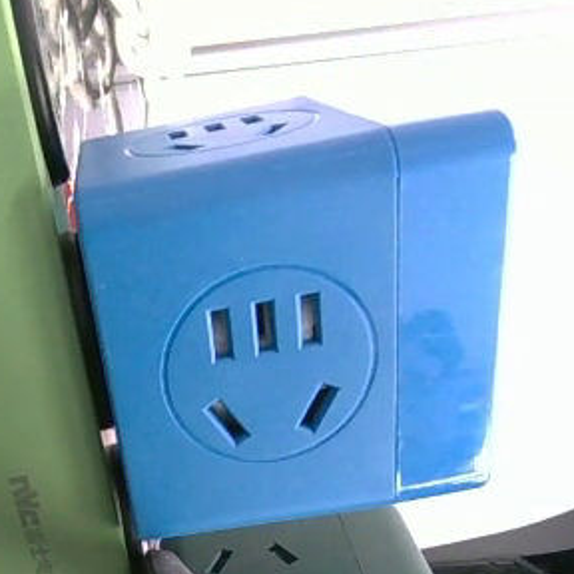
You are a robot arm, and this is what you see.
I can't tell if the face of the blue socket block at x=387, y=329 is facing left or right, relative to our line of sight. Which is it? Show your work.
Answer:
Normal (right, down, forward): (0.24, 0.30, -0.92)
Result: Right.
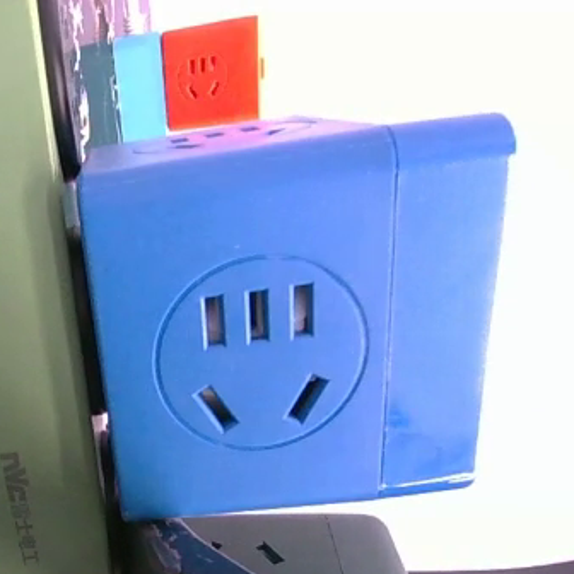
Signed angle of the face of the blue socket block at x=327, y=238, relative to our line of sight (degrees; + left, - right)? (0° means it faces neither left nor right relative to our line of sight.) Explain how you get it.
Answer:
Normal (right, down, forward): (0.26, 0.23, -0.94)
Result: -18
